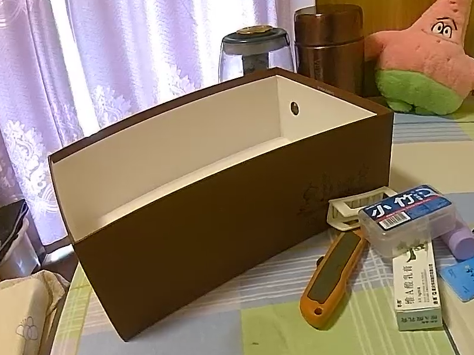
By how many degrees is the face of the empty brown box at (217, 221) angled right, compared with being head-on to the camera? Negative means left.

29

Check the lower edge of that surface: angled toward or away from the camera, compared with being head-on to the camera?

away

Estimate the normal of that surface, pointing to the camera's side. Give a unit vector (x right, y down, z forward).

x=0.46, y=0.37, z=-0.81

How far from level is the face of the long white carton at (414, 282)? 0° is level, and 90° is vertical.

8°

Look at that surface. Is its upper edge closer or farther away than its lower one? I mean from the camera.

farther away

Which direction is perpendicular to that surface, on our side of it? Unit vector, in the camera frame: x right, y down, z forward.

x=-0.30, y=-0.86, z=-0.41

